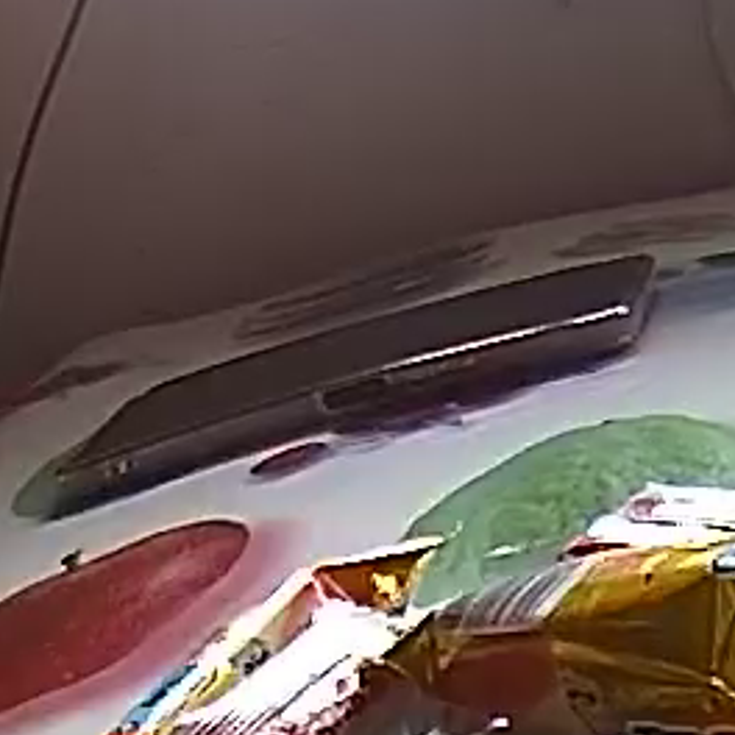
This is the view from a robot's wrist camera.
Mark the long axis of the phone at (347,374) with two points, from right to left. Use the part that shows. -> (660,297) and (42,478)
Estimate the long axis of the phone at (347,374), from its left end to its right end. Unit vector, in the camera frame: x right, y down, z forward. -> x=0.94, y=-0.22, z=-0.25
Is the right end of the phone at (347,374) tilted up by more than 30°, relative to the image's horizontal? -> no
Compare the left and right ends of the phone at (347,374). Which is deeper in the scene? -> the left end
